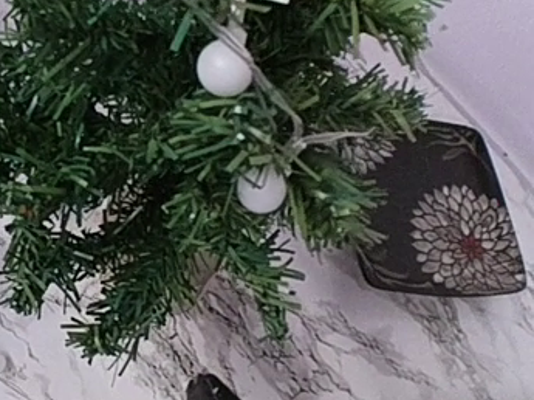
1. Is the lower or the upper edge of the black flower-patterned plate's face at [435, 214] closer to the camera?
lower
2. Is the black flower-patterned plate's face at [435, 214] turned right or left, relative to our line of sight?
right
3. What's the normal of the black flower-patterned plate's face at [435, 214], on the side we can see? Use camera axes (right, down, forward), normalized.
x=0.28, y=-0.54, z=-0.79
